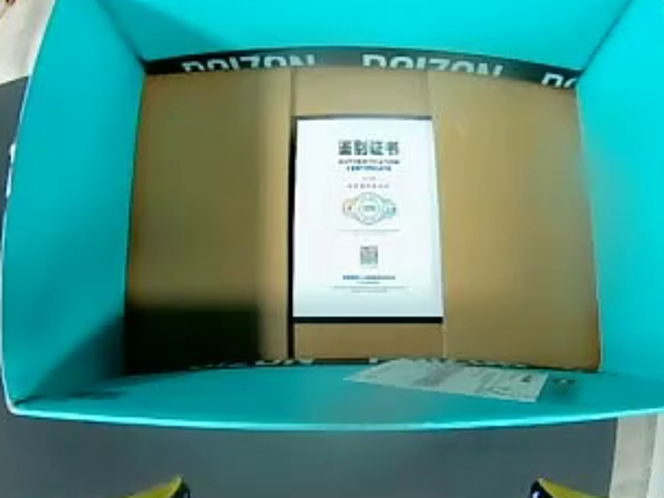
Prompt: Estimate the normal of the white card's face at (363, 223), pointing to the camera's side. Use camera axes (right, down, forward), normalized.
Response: [-0.06, -0.16, -0.99]

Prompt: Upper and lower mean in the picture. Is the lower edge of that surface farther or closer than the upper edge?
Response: closer

